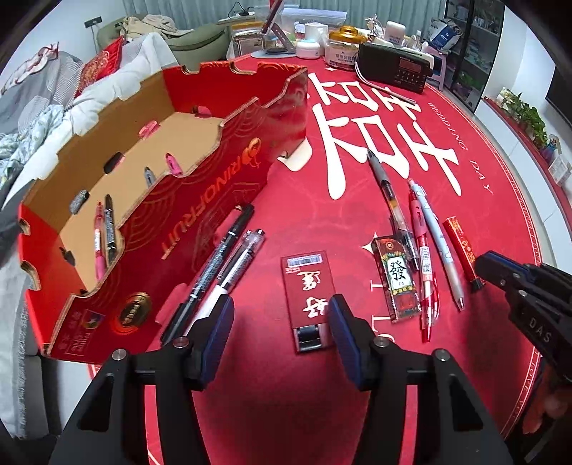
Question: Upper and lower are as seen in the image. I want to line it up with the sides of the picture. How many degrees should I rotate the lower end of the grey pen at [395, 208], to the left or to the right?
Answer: turn it 22 degrees to the left

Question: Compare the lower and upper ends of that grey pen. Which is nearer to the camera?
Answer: the lower end

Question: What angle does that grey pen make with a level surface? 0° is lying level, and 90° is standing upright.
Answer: 0 degrees

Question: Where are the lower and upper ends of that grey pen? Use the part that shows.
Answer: [416, 270] and [367, 149]

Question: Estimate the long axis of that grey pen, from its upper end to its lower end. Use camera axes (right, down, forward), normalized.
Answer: (0.09, 0.86, -0.50)

